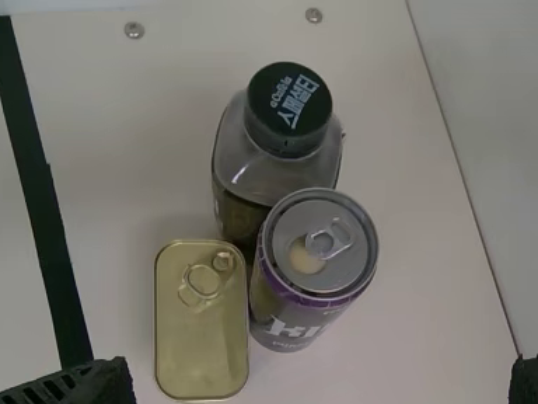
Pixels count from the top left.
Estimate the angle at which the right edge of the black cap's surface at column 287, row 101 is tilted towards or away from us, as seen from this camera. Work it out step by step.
Normal (right, down, forward): x=0.07, y=-0.37, z=-0.92
Result: away from us by 8 degrees

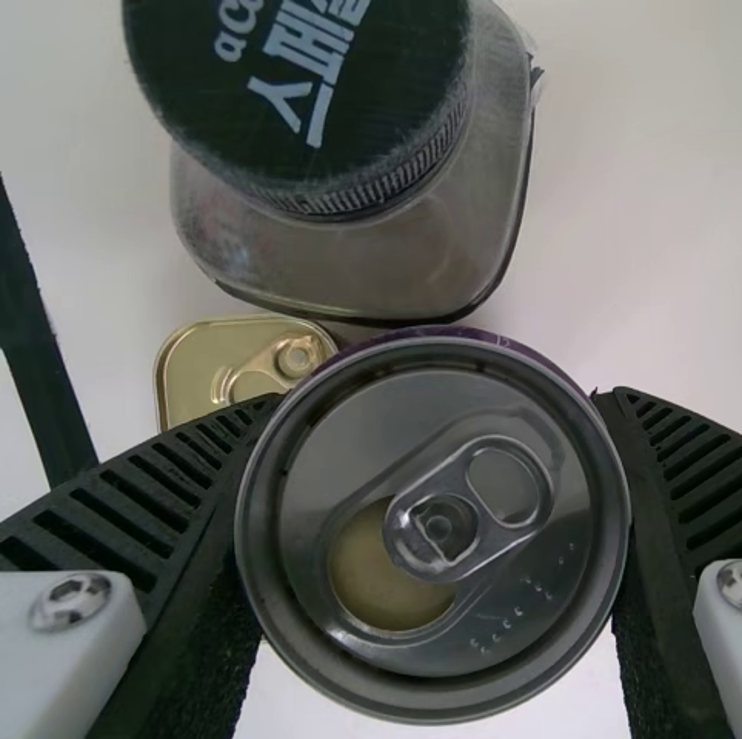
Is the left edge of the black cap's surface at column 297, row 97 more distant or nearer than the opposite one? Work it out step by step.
Normal (right, down, forward): x=-0.15, y=0.16, z=-0.98
Result: more distant

